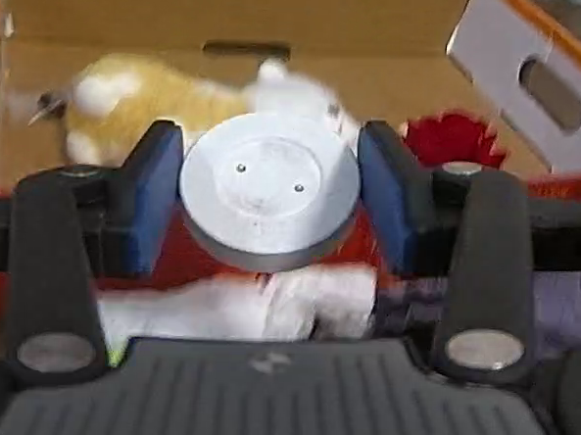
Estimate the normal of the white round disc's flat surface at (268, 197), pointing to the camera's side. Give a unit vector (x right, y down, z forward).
(-0.02, -0.44, -0.90)

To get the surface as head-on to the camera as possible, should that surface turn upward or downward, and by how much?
Turn it down by 28 deg

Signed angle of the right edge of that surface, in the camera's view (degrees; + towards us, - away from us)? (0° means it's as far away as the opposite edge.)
3

